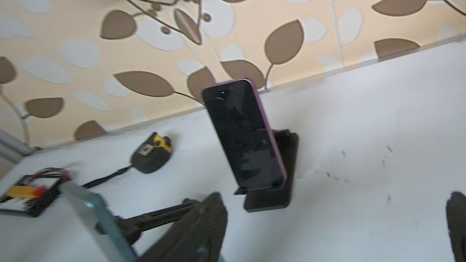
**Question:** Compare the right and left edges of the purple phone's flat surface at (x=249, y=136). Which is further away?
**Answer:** Left

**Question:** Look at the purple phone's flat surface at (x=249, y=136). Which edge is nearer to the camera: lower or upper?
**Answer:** Upper

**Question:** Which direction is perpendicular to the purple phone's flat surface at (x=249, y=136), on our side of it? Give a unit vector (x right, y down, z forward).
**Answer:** x=-0.45, y=0.50, z=-0.74

